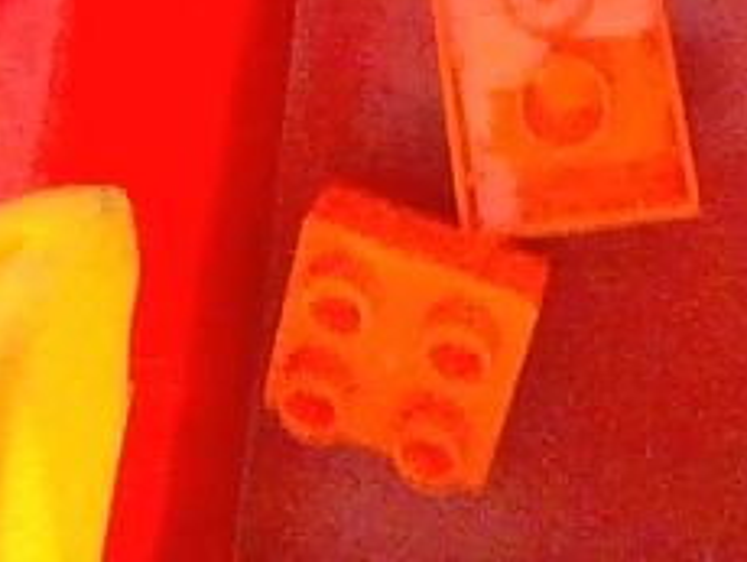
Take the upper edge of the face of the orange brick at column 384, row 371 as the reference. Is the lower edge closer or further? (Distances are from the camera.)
further

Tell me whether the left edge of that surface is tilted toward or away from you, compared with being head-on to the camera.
away

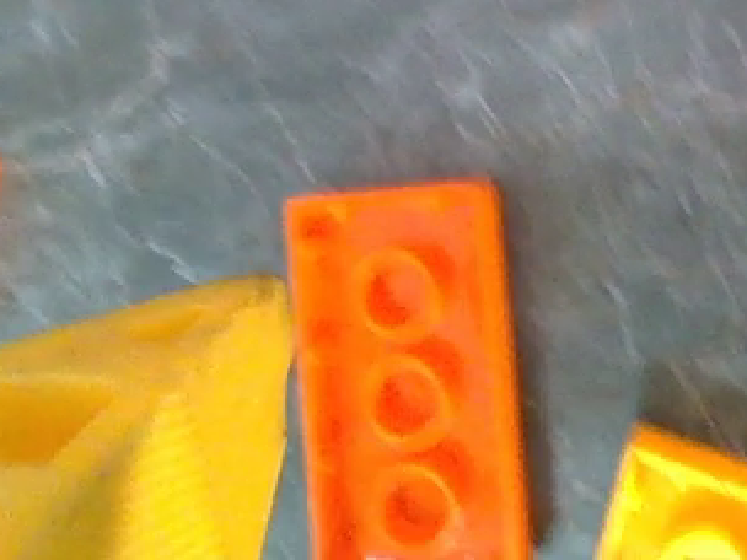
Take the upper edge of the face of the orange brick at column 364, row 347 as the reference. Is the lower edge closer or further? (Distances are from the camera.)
further

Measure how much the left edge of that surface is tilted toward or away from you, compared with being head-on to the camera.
24 deg away

